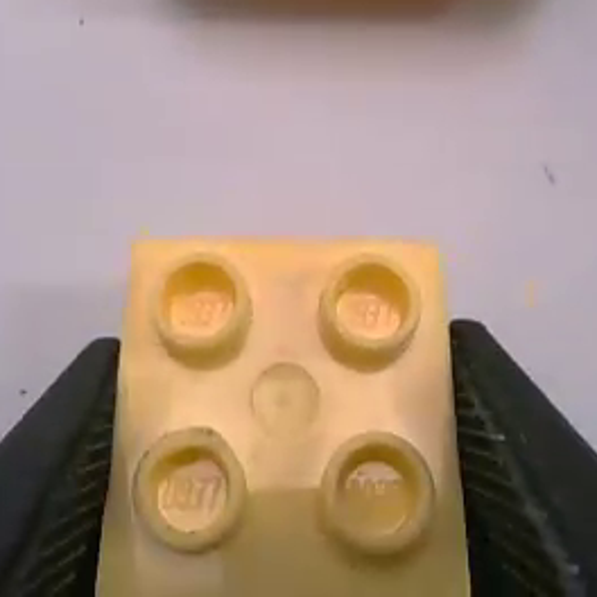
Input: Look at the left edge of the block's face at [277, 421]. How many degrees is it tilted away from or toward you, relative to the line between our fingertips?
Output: 2° away from me
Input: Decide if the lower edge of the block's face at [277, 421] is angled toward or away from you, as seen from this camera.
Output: toward me
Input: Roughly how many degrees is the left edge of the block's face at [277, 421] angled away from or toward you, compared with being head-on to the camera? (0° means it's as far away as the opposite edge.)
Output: 2° away from me
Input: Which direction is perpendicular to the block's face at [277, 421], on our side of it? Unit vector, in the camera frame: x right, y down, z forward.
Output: (-0.01, -0.28, -0.96)
